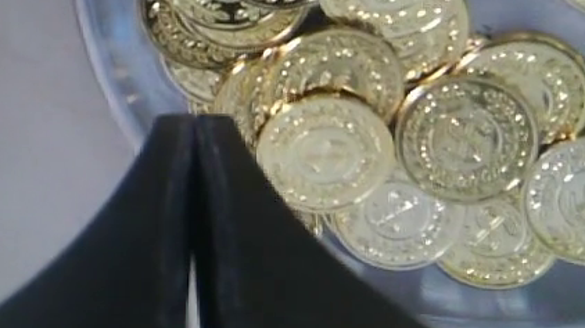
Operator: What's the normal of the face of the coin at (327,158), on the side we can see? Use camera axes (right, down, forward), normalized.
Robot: [0.06, 0.47, -0.88]
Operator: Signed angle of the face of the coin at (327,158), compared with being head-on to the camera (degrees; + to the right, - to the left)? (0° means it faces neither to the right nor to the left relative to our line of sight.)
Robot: 7
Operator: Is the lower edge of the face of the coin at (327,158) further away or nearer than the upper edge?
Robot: further away
